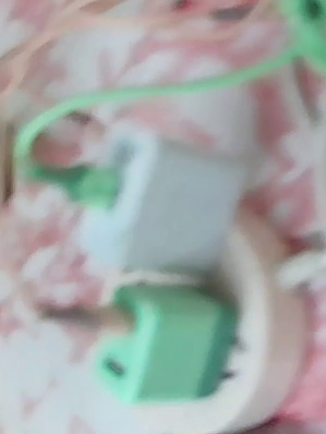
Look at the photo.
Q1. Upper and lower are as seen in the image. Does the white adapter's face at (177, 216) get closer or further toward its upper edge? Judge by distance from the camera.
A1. closer

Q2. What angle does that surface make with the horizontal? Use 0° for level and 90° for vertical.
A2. 87 degrees

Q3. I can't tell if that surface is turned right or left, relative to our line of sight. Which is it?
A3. right

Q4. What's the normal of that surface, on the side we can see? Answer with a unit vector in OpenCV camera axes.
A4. (0.55, 0.37, -0.75)

